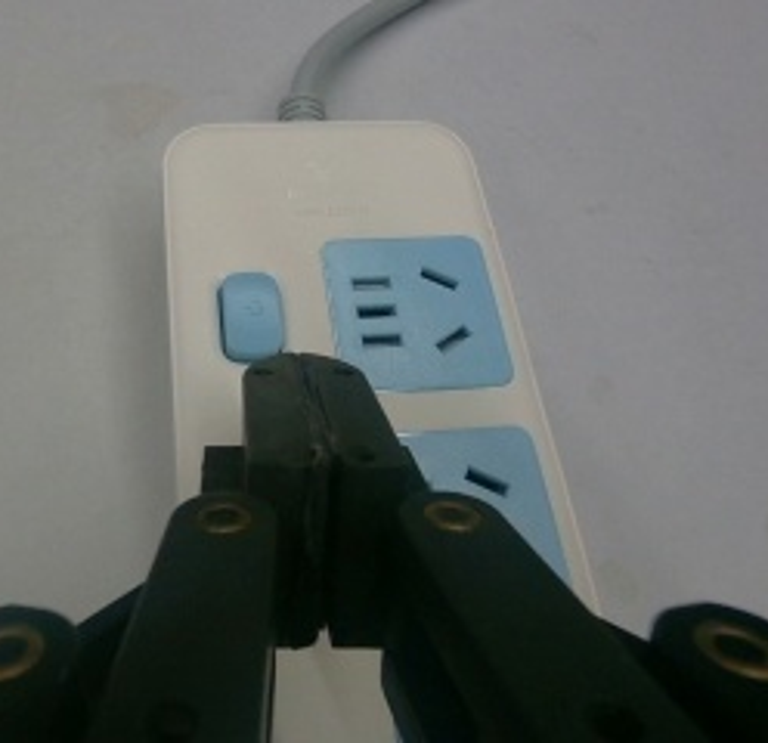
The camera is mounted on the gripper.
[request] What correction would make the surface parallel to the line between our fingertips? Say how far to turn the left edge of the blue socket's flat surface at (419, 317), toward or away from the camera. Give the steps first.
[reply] Normal (right, down, forward): [0.24, -0.39, -0.89]
Line between the fingertips: [0.98, 0.01, 0.22]
Result: Turn it away from the camera by 2°
